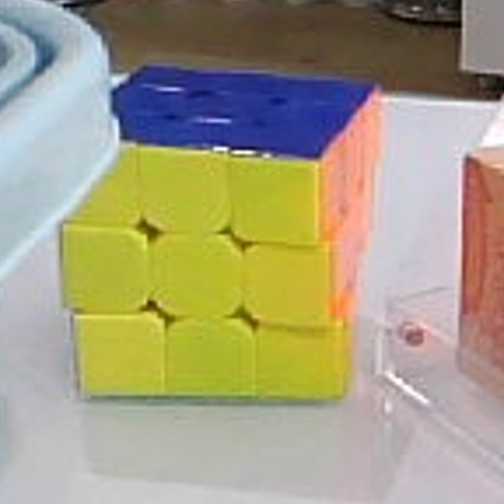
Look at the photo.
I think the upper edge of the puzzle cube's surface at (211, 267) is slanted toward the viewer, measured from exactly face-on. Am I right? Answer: Yes.
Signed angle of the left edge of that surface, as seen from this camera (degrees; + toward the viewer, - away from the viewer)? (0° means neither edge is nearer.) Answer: -14
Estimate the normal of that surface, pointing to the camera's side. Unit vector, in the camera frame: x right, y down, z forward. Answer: [-0.20, 0.37, -0.91]
